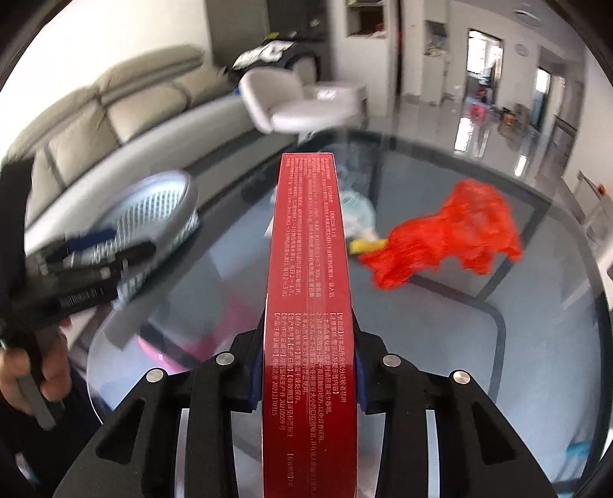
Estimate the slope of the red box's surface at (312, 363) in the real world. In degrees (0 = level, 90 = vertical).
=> 10 degrees
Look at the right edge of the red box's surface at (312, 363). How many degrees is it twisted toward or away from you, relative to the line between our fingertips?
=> 0 degrees
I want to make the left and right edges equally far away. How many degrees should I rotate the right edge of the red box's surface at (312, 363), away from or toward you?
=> turn it 1 degree toward me
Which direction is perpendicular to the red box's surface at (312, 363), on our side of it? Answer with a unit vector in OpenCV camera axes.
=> x=0.00, y=-0.57, z=-0.82
